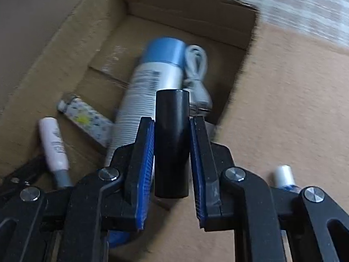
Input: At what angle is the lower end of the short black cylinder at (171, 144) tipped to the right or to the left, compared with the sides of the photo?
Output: 0°
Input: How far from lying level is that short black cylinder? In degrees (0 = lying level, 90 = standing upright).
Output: 17°
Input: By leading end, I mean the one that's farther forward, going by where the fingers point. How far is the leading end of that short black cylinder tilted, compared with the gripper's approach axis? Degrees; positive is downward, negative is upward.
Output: -60
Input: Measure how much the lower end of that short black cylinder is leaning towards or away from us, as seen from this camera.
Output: 4° away
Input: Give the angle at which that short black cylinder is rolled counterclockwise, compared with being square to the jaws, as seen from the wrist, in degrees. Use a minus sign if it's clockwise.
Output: 0
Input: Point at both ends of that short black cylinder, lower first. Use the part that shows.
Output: (171, 198) and (171, 89)
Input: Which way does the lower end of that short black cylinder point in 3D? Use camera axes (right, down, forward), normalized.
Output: [0.00, 1.00, 0.02]
